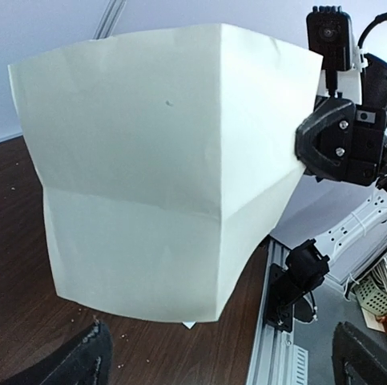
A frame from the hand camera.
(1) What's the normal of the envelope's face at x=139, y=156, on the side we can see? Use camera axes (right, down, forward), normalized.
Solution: [-0.23, 0.46, -0.86]
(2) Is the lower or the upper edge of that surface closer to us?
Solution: Upper
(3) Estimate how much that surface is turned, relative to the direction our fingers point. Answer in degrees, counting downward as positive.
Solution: 5
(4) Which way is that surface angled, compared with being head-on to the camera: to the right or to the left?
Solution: Left
